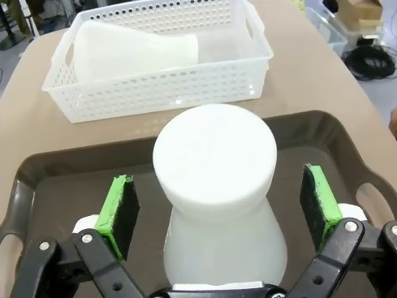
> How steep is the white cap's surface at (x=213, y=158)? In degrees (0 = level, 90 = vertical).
4 deg
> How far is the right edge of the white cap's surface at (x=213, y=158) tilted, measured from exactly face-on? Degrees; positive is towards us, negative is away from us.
5
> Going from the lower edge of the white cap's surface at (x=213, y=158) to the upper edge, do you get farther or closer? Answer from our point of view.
farther
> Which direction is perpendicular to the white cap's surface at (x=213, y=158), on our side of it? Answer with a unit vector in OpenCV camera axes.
x=-0.11, y=-0.54, z=-0.83
